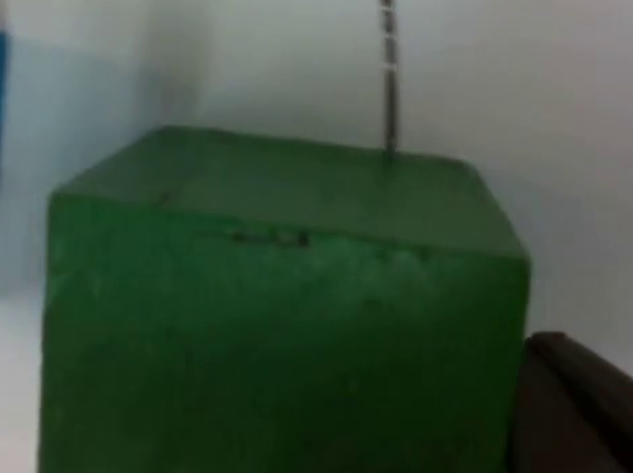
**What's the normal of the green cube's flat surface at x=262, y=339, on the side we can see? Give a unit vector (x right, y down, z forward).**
[-0.07, 0.21, -0.98]

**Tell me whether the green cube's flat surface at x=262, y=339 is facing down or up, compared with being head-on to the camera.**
down

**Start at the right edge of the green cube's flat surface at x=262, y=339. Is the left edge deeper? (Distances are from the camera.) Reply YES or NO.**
YES

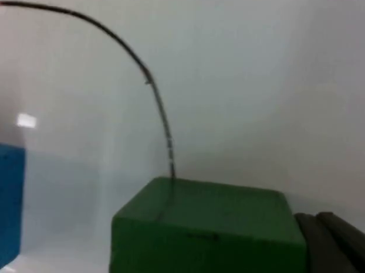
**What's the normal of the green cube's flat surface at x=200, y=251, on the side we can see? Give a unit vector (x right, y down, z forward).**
[-0.18, -0.06, -0.98]

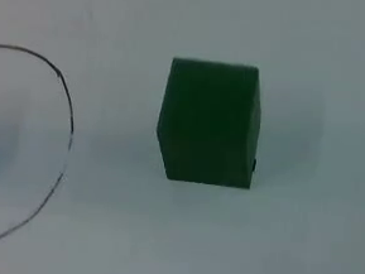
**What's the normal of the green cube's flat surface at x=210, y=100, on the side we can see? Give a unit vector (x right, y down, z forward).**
[-0.13, -0.50, -0.86]

